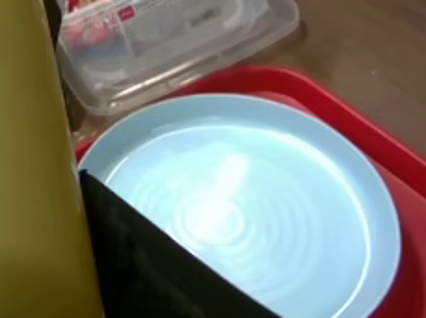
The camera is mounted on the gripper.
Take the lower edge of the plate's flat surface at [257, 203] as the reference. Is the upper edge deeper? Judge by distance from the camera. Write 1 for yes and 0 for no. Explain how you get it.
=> Normal (right, down, forward): x=-0.16, y=-0.56, z=-0.81
Result: 1
